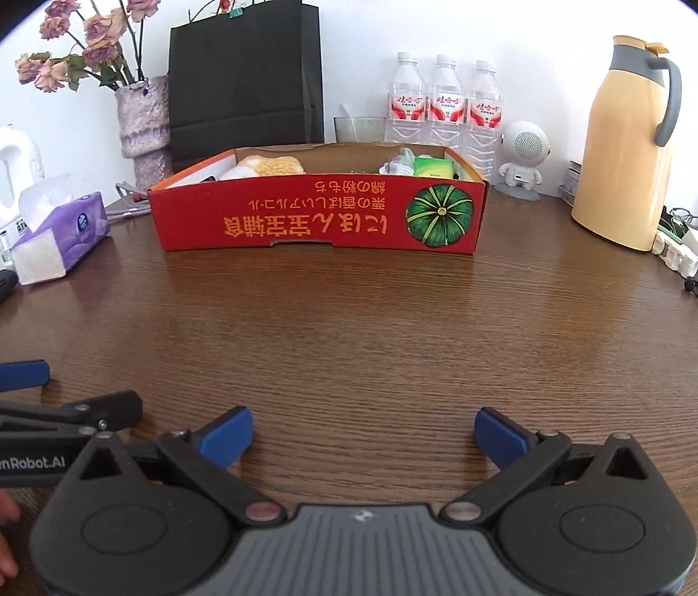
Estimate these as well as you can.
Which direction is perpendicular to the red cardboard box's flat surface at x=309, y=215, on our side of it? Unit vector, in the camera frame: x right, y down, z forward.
(-0.10, 0.59, -0.80)

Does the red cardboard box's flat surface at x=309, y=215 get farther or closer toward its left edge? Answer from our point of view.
farther

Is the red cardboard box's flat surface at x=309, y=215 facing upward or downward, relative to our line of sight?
down

